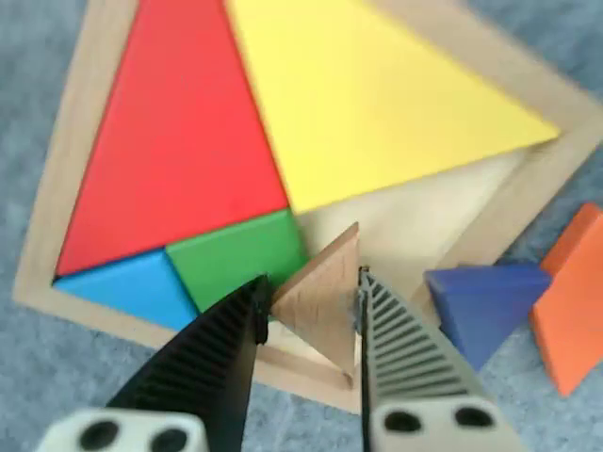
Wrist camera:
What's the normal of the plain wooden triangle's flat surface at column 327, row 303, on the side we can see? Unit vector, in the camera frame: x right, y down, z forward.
[-0.05, 0.45, -0.89]
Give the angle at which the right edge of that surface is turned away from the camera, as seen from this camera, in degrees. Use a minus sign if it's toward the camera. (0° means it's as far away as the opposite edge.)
0
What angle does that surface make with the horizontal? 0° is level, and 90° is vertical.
5°
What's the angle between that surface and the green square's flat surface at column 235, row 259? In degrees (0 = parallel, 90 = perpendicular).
6°
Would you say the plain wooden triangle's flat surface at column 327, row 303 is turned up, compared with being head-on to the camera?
nope
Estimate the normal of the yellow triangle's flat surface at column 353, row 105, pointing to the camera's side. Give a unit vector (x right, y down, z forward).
[0.04, 0.47, -0.88]
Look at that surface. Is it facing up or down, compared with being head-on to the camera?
down
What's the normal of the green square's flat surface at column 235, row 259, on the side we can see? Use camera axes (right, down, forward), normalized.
[0.04, 0.50, -0.87]
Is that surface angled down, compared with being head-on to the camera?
yep
